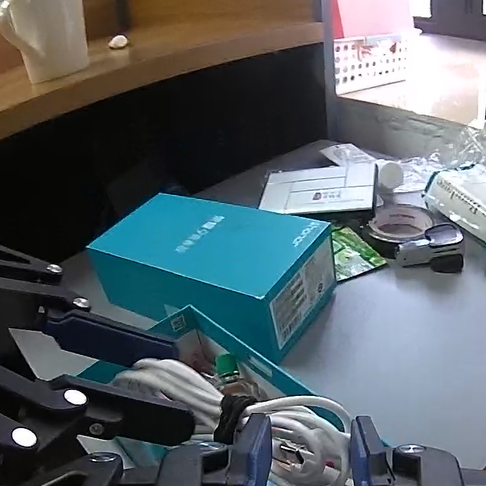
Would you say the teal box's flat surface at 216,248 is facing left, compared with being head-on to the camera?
Yes.
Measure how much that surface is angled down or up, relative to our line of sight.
Up by 57°.
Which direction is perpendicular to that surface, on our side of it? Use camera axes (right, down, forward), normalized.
(-0.16, -0.83, -0.54)
